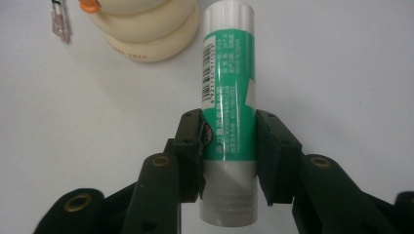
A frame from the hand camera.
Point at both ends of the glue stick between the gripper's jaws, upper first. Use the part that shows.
(228, 0) and (232, 226)

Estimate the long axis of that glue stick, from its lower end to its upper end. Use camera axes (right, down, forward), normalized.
x=0.00, y=-0.99, z=0.12

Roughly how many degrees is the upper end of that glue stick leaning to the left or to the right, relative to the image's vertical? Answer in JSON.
{"direction": "left", "degrees": 1}

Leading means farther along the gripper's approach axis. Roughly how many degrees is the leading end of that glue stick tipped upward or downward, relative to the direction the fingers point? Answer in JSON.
{"direction": "up", "degrees": 66}

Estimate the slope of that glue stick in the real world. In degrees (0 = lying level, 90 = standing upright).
12 deg

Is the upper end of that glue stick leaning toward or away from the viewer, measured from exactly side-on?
away

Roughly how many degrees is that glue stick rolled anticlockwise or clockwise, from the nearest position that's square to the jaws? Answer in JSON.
{"direction": "none", "degrees": 0}

